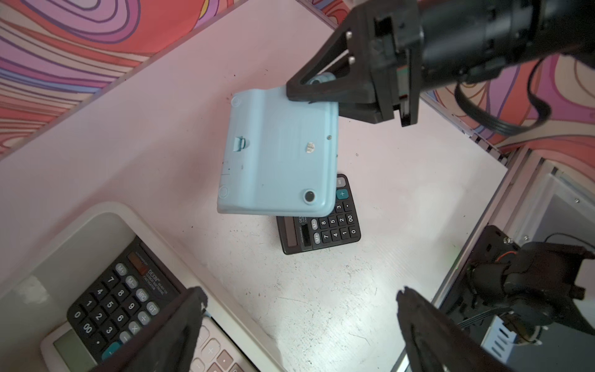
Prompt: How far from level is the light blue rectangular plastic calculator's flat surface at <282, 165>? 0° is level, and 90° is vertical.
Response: 22°

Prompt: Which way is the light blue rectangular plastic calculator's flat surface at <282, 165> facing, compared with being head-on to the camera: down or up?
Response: up

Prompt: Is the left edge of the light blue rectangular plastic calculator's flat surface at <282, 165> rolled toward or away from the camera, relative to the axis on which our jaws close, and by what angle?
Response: away by 18°

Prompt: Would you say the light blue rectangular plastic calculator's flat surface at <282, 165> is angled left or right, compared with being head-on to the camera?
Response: left

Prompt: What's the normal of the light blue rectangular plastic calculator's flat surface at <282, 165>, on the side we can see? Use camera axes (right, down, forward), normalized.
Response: (-0.31, -0.23, -0.92)

